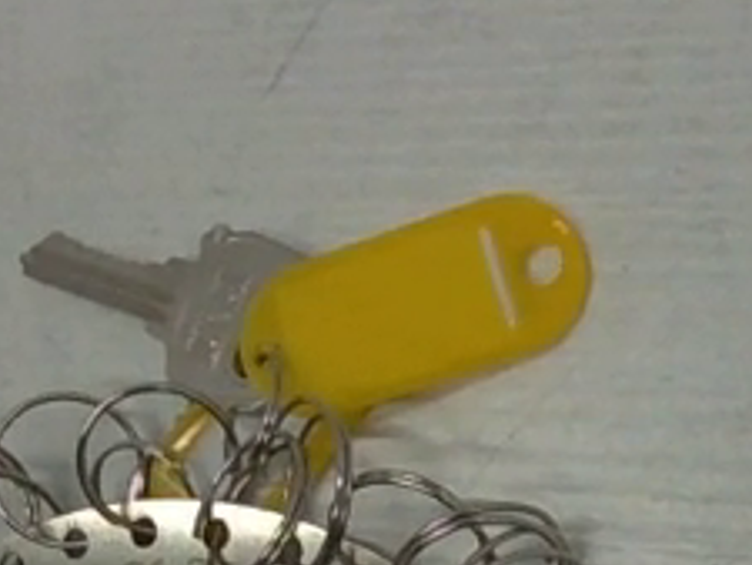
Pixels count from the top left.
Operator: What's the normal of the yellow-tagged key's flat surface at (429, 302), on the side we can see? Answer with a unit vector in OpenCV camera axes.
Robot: x=-0.31, y=-0.18, z=-0.93
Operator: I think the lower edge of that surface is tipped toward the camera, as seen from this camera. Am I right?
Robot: Yes.
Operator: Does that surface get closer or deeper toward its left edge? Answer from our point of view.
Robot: Deeper.
